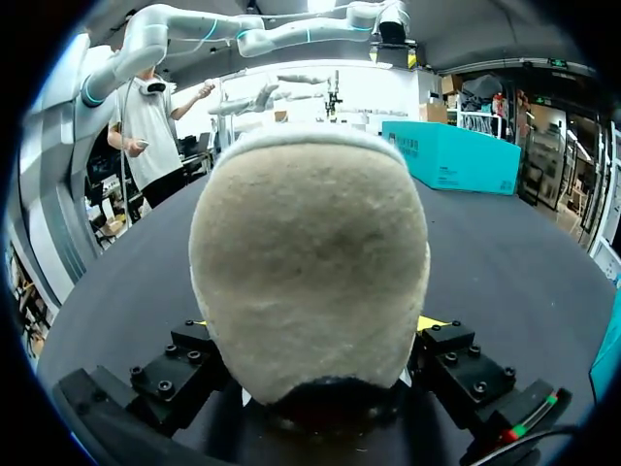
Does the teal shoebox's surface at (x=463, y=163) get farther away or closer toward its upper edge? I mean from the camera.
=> closer
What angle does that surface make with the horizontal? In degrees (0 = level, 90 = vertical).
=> 89 degrees
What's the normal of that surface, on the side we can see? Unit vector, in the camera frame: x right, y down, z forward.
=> x=-0.03, y=0.51, z=-0.86
